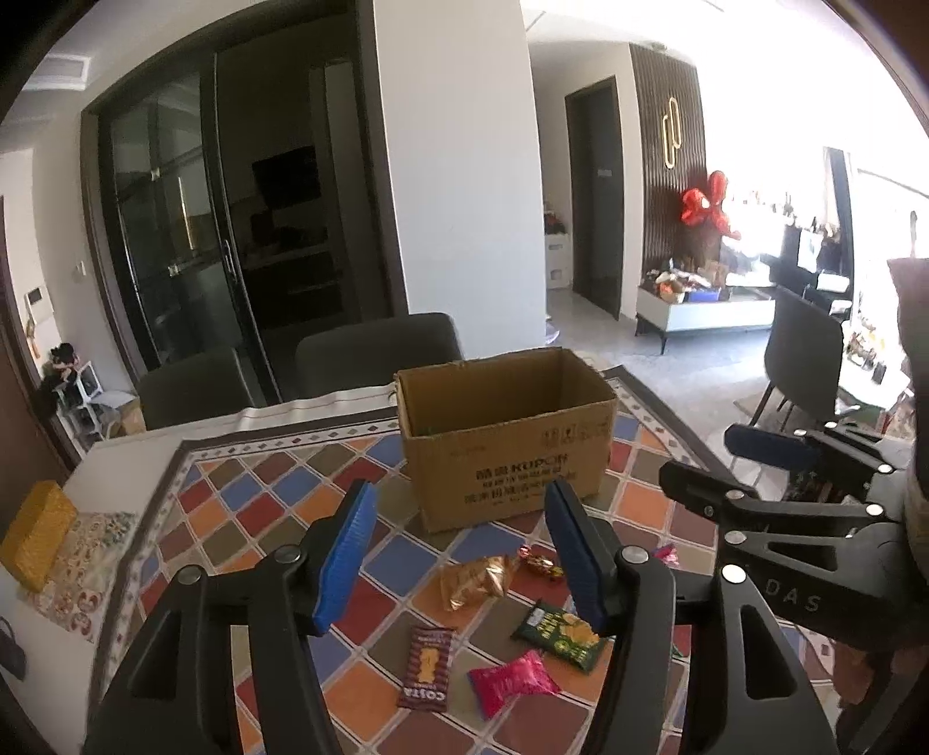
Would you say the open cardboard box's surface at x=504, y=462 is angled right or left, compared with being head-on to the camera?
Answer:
right
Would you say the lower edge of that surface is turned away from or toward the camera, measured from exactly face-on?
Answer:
away
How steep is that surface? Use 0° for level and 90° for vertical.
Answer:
90 degrees
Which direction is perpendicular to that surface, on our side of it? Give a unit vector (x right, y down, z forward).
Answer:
(0.18, 0.47, -0.86)
